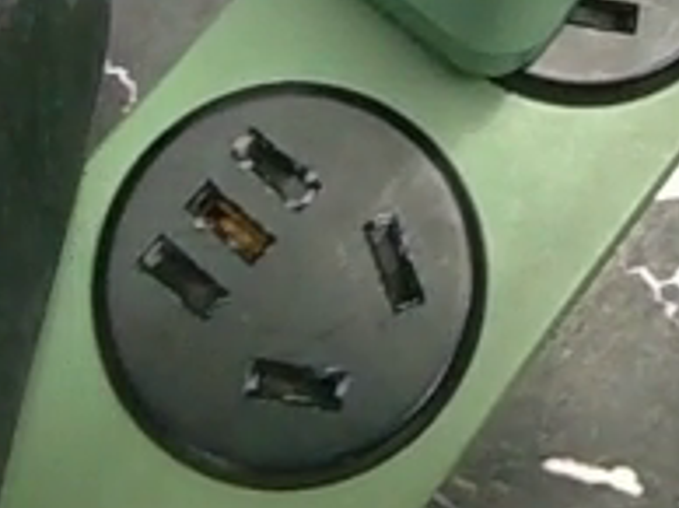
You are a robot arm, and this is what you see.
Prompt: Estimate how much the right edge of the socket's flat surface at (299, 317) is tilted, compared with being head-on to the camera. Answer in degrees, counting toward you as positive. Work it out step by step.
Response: Normal (right, down, forward): x=0.00, y=-0.09, z=-1.00
Result: 1

